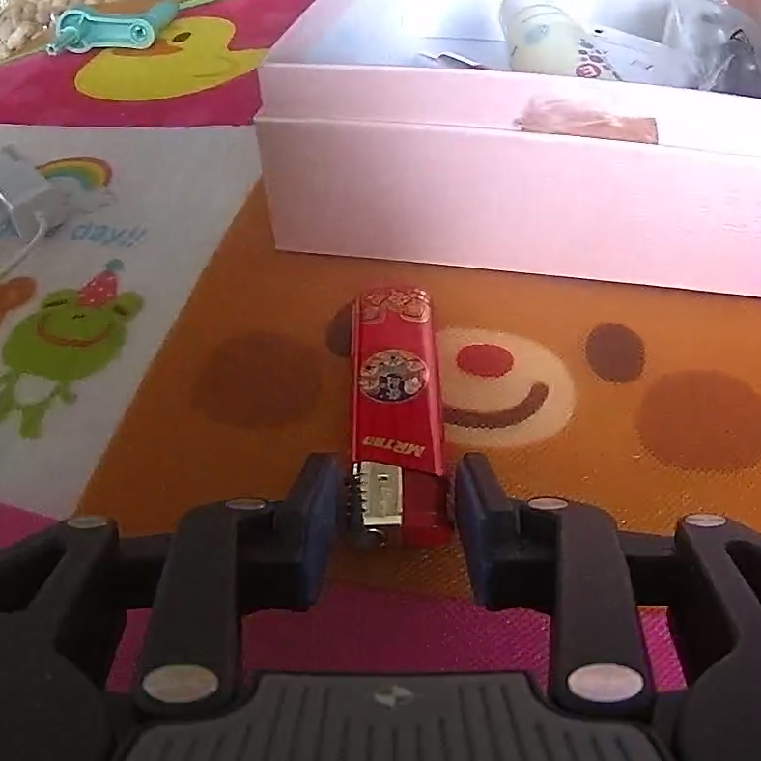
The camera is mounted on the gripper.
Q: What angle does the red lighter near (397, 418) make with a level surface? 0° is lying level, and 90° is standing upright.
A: 2 deg
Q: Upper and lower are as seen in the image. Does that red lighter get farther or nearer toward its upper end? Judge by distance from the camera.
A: farther
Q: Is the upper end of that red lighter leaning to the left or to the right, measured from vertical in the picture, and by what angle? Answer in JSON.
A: {"direction": "left", "degrees": 3}
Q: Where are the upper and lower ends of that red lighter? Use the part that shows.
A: (391, 287) and (403, 548)
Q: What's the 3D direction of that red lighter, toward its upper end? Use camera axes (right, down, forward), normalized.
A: [-0.02, -0.77, 0.64]
